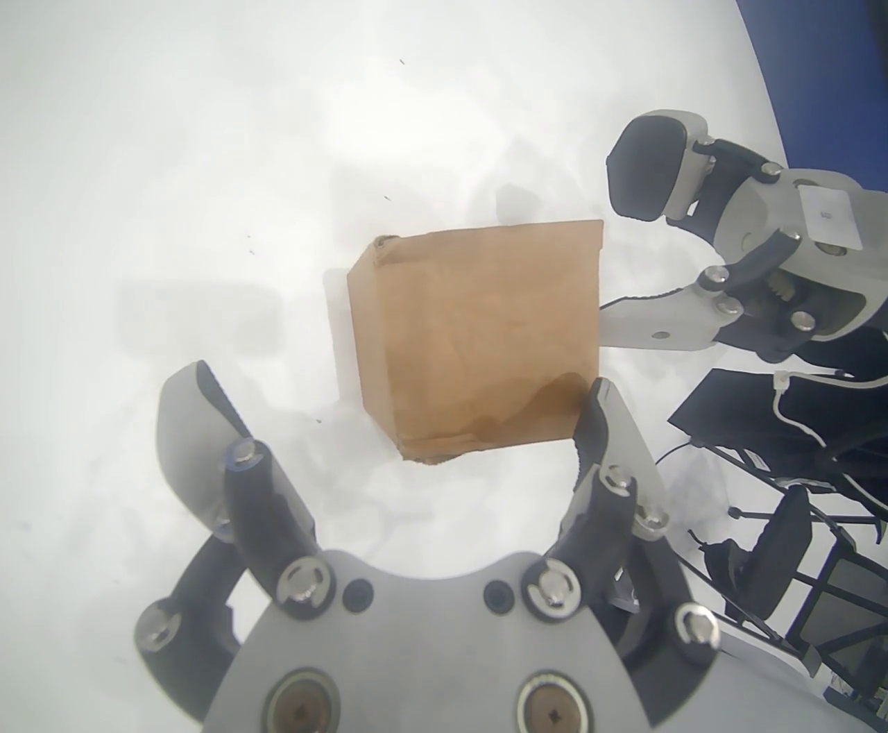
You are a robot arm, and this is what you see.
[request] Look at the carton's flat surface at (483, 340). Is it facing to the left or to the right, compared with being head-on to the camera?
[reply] Right.
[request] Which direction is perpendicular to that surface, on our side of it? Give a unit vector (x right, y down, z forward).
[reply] (0.19, 0.13, -0.97)
